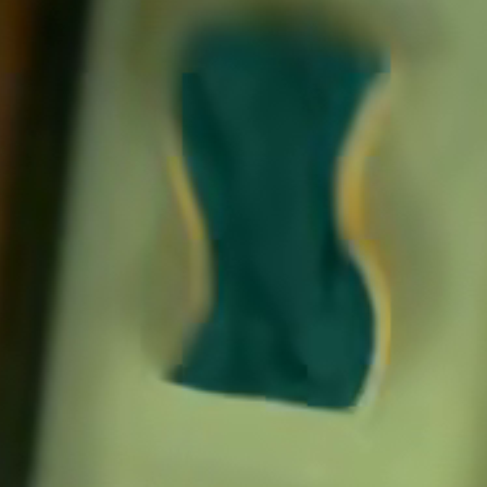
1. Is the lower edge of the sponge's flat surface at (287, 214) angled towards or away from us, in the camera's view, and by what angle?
Towards us by 4°.
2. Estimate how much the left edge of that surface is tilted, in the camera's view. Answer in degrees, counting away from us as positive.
6
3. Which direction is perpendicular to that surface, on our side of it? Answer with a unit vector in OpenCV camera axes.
(-0.15, -0.04, -0.99)
